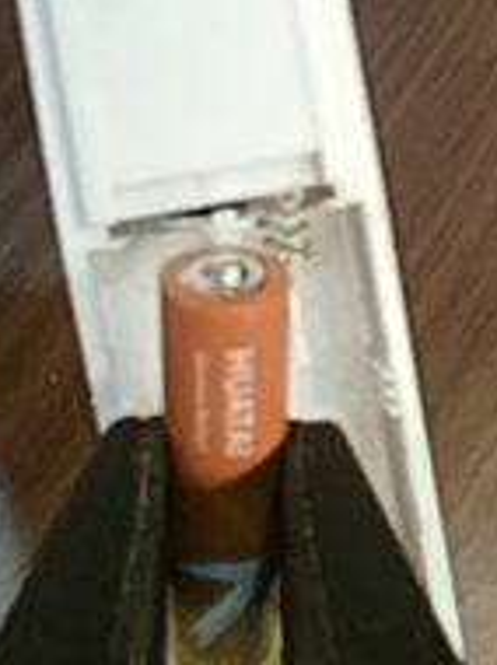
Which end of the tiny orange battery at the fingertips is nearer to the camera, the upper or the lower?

upper

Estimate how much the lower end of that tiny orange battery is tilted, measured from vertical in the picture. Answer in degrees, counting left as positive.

1

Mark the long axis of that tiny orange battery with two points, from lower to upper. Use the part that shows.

(222, 649) and (228, 250)

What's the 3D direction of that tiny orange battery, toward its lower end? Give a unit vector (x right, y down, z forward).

[-0.02, 0.91, 0.42]

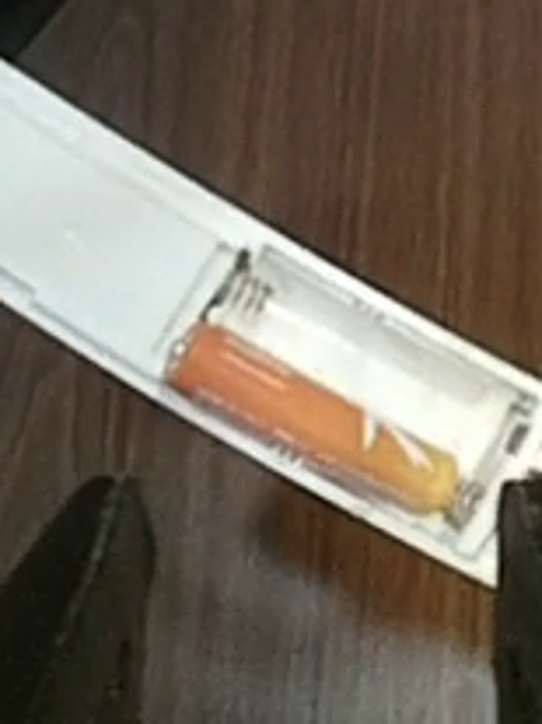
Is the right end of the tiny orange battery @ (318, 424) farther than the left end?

yes

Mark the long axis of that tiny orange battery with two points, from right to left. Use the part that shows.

(455, 496) and (184, 347)

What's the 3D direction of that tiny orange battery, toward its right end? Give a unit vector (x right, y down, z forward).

[0.86, 0.50, 0.10]

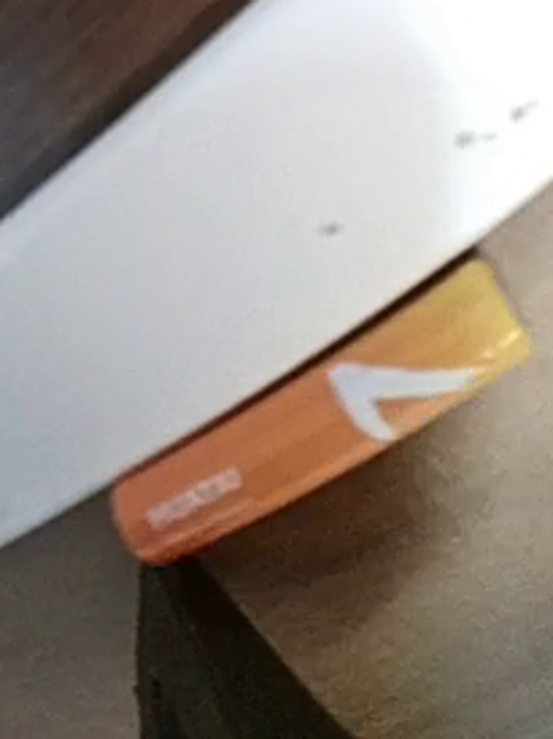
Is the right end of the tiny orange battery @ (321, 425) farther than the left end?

no

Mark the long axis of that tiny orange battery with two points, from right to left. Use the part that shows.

(510, 299) and (124, 537)

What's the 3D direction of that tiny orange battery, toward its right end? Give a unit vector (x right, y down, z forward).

[0.81, -0.51, -0.28]

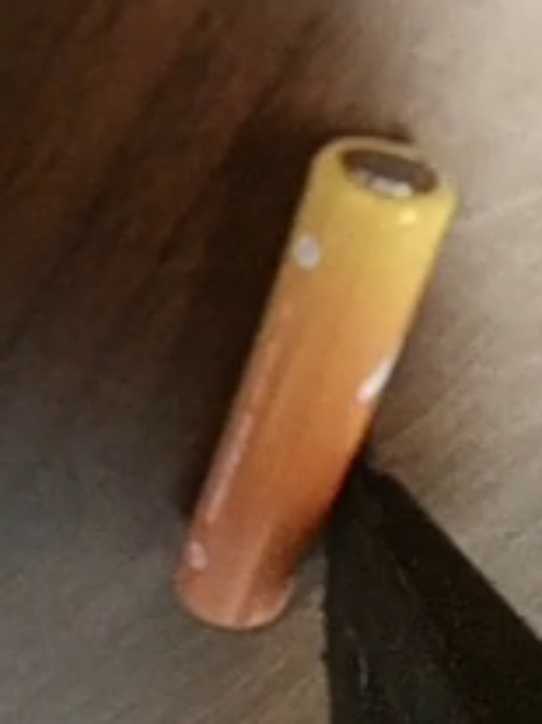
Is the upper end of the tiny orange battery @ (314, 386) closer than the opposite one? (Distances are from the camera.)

yes

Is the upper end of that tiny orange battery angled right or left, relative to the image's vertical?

right

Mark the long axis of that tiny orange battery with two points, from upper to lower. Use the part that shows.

(400, 143) and (216, 626)

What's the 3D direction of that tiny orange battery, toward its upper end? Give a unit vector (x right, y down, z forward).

[0.25, -0.76, -0.60]

